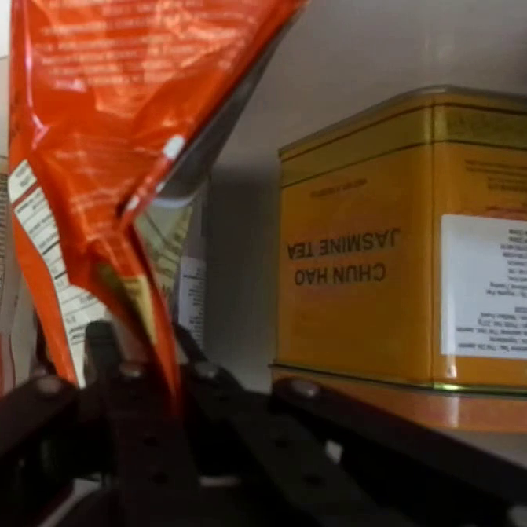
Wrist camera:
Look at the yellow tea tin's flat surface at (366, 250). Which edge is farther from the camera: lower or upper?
the upper edge

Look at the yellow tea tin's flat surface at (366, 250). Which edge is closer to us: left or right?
the right edge

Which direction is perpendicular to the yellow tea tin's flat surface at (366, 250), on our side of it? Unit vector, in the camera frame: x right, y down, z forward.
x=-0.80, y=-0.10, z=-0.59

